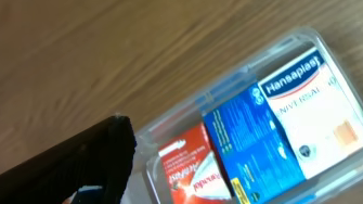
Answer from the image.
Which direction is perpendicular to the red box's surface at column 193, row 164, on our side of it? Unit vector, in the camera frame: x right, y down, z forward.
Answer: x=-0.59, y=0.01, z=-0.80
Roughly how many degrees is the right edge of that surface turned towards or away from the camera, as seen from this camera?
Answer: Towards by 35°
